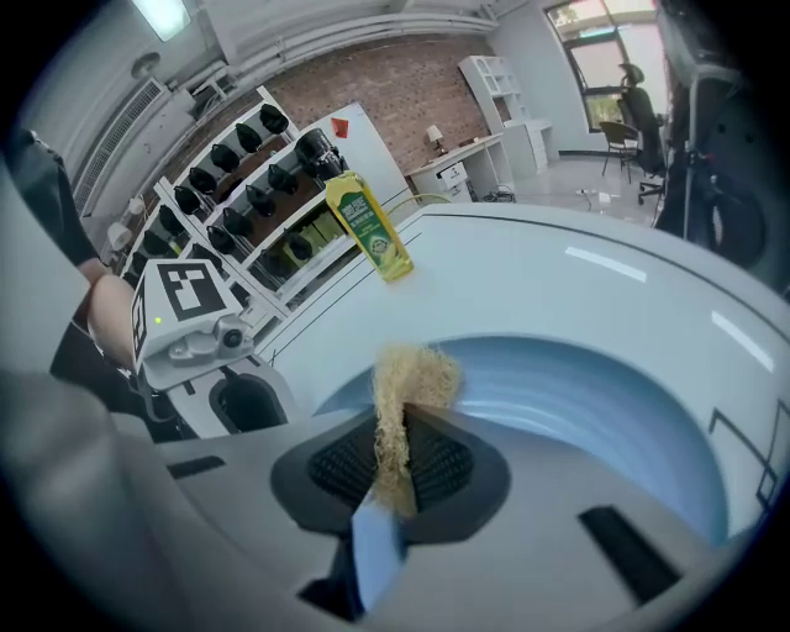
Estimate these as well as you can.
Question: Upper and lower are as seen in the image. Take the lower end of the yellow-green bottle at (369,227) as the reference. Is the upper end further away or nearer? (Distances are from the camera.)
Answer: Nearer

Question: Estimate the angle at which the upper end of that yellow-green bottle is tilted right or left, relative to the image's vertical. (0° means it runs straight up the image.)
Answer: Left by 34 degrees

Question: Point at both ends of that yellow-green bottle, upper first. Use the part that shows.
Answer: (334,176) and (402,276)

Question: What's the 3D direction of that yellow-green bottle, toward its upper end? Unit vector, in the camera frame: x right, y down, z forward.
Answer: x=-0.50, y=-0.62, z=-0.60

